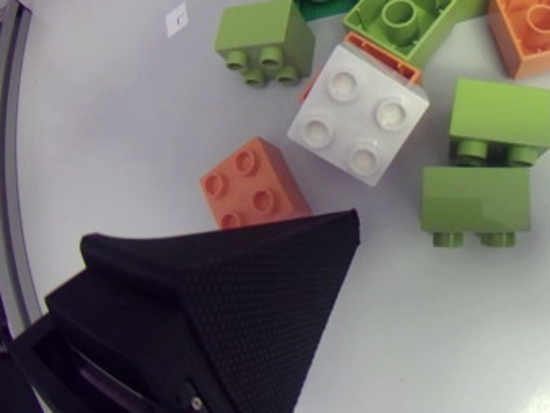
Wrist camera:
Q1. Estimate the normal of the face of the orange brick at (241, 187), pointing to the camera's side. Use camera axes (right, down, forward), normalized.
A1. [-0.43, -0.10, -0.90]

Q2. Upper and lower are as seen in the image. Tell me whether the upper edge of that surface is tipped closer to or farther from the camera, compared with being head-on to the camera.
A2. farther

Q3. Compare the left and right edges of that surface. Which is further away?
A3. left

